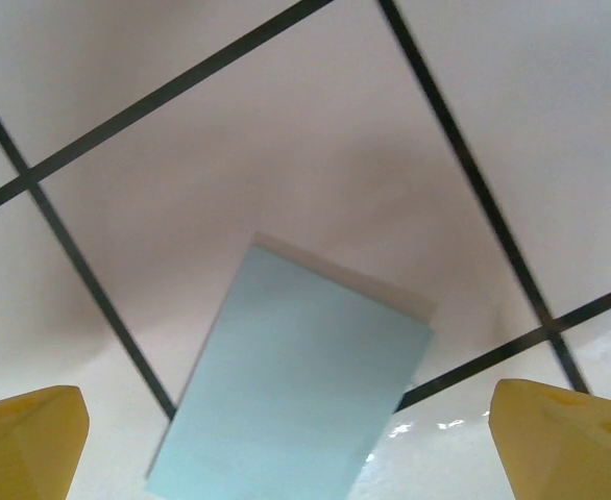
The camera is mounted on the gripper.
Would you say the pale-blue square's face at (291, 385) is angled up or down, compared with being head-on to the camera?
Down
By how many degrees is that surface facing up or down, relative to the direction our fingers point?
19 degrees up
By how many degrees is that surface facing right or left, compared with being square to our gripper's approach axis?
3 degrees left
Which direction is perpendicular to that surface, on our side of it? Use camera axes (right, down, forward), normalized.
[0.01, 0.11, -0.99]
